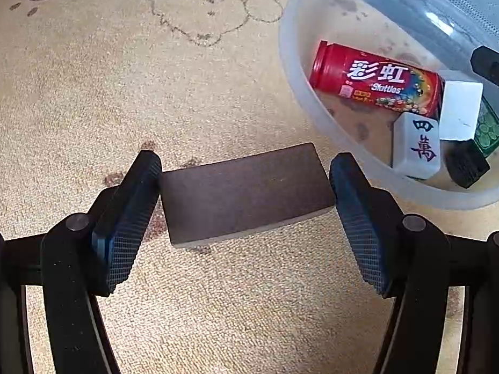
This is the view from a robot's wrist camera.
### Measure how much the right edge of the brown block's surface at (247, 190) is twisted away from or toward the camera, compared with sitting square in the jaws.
away by 5 degrees

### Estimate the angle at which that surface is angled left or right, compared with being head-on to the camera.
right by 7 degrees

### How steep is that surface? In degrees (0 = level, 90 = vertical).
9 degrees

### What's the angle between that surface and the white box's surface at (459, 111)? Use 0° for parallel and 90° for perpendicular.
50 degrees

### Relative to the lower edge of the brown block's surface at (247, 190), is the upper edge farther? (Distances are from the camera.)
yes

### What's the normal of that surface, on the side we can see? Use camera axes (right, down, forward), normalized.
x=0.12, y=-0.22, z=-0.97

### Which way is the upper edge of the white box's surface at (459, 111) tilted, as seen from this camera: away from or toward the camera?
toward

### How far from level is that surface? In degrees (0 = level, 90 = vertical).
58 degrees

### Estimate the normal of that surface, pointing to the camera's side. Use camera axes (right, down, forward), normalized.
x=-0.30, y=0.49, z=-0.82

